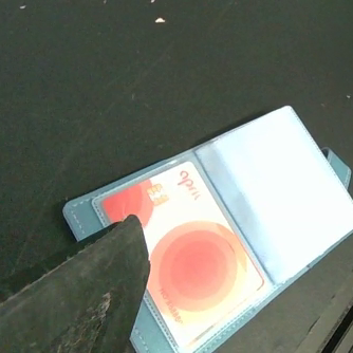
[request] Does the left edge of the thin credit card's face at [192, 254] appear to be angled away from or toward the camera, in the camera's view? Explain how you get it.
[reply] Normal (right, down, forward): [0.21, -0.32, -0.92]
Result: toward the camera
